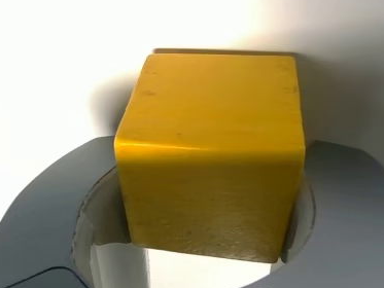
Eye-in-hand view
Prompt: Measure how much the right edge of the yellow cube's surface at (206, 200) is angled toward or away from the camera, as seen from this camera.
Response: 7 degrees toward.

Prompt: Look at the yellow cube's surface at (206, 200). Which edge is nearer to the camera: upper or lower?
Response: Upper.

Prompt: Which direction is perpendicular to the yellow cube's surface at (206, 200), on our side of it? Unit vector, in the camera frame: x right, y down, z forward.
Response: (-0.11, 0.59, -0.80)

